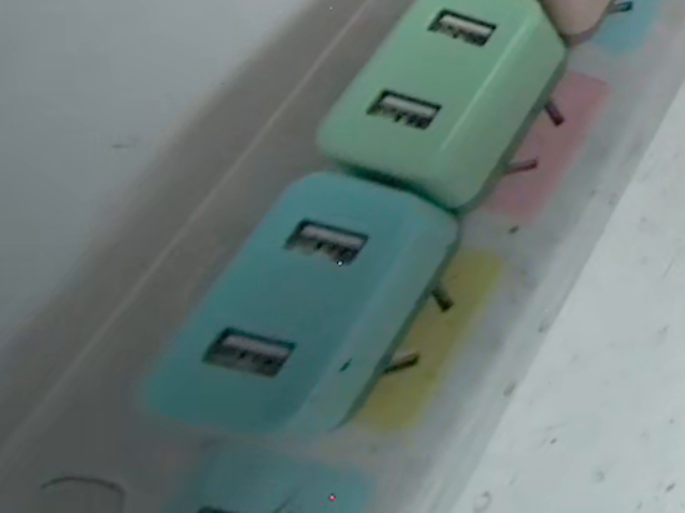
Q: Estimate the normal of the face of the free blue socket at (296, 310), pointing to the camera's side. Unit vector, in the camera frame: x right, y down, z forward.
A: (-0.20, -0.08, -0.98)
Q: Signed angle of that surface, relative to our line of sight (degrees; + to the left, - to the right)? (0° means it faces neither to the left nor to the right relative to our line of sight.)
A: 13
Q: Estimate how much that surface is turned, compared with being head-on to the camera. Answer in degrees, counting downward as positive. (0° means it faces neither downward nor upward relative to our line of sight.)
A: -3
